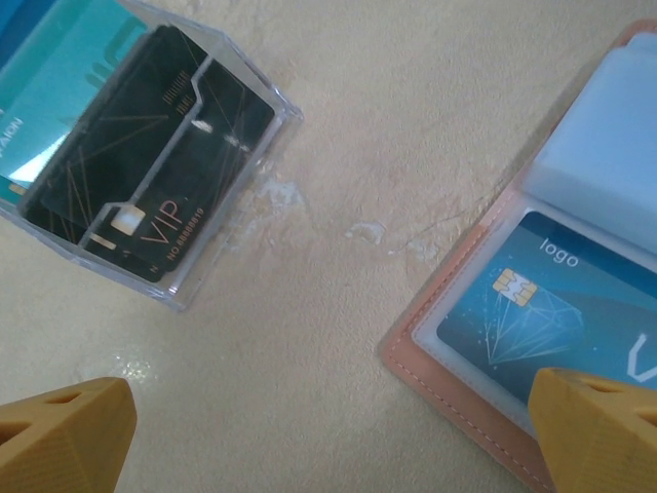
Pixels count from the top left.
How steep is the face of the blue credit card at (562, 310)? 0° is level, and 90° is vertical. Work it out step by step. Normal (right, down, forward): [-0.30, -0.35, -0.89]
Up: [-0.30, -0.34, -0.89]
Result: 1°
